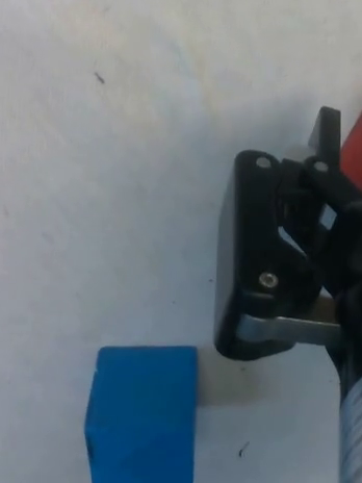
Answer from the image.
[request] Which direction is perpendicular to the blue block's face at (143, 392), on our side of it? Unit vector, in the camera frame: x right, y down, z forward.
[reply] (0.04, -0.74, -0.67)
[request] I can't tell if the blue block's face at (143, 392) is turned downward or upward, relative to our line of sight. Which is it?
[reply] up
